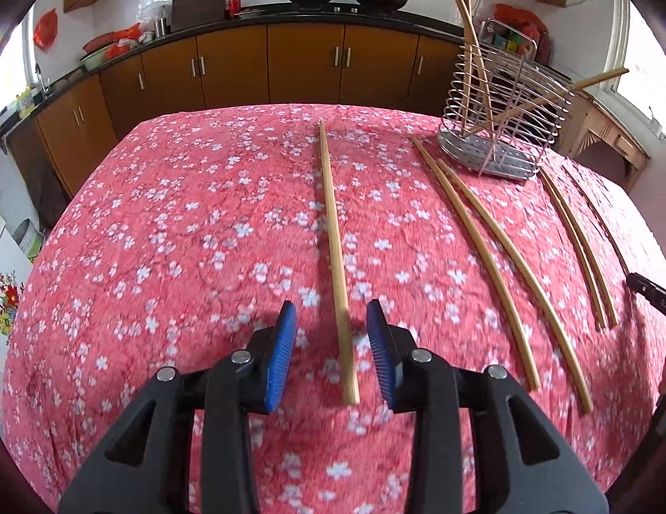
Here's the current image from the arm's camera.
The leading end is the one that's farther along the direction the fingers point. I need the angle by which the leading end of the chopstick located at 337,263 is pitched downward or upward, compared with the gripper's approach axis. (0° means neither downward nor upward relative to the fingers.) Up by 37 degrees
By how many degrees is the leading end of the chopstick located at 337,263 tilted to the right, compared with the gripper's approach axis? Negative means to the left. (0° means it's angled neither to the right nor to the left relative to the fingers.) -5
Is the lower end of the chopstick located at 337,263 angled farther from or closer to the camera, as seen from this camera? Closer
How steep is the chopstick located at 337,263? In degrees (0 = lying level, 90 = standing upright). 1 degree
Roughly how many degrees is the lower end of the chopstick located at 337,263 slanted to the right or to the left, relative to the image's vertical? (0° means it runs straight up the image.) Right by 6 degrees
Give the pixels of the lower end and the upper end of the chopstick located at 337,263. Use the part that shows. 352,405 and 321,121
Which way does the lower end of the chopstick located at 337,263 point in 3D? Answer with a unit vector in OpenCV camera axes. (0.08, 0.82, -0.57)
